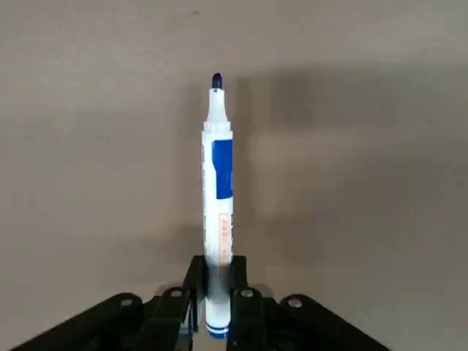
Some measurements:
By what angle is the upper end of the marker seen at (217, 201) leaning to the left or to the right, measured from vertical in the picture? 0°.
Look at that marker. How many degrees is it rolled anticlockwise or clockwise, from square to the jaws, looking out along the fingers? 1° clockwise.
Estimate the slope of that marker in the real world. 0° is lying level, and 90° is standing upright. 5°.
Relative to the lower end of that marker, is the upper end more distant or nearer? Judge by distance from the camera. Nearer.
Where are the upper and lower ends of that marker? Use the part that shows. (216, 73) and (218, 338)
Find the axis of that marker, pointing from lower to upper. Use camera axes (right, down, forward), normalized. x=0.01, y=-0.98, z=-0.20
